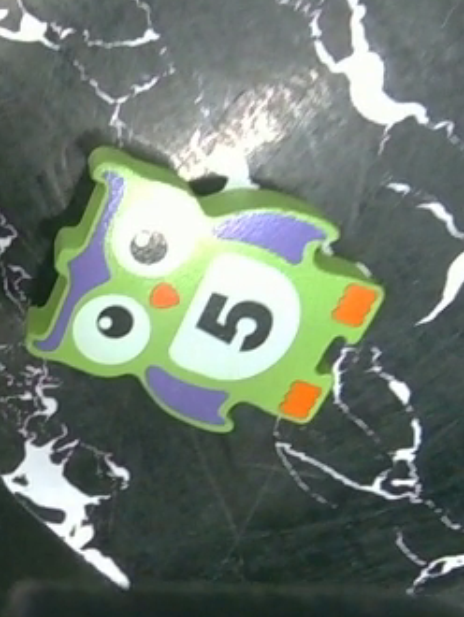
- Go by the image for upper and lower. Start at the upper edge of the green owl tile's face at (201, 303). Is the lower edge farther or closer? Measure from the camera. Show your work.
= Normal (right, down, forward): [0.20, 0.36, -0.91]
Result: farther
